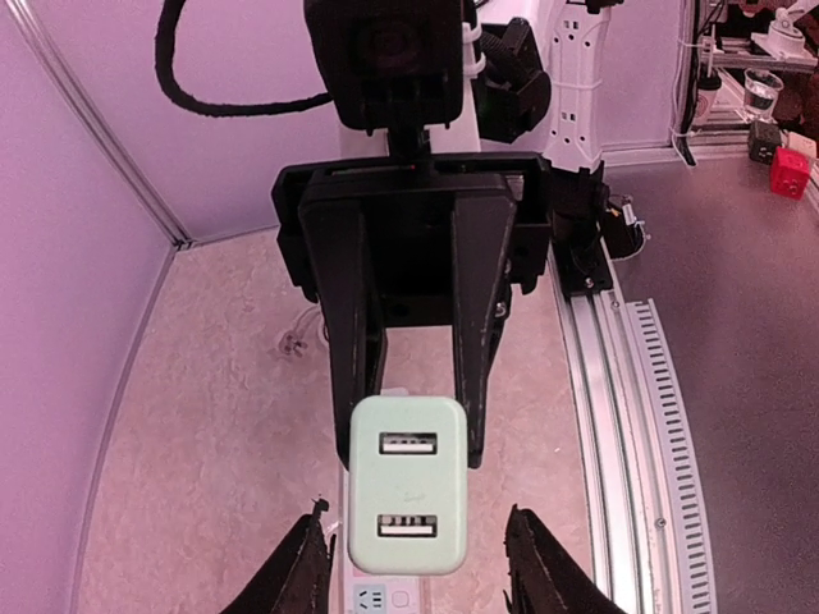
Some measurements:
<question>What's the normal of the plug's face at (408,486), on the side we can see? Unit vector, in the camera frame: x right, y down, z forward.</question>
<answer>x=-0.07, y=-0.37, z=-0.93</answer>
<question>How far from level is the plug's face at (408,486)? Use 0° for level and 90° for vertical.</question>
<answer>17 degrees.</answer>
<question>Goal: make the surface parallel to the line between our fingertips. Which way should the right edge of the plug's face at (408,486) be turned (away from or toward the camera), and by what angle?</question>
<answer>Turn it 3 degrees away from the camera.</answer>
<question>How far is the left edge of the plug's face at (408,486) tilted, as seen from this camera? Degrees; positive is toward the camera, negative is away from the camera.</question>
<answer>-4</answer>
